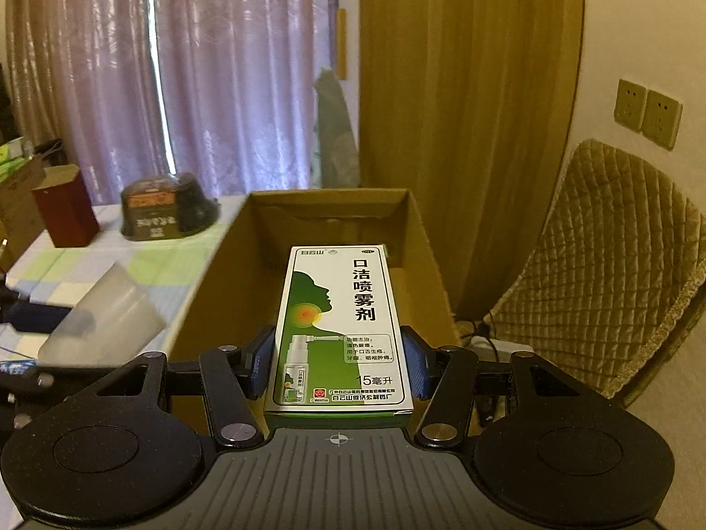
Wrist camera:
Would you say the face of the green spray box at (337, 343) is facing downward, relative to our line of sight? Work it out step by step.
Normal (right, down, forward): [0.01, -0.81, -0.58]
Result: No
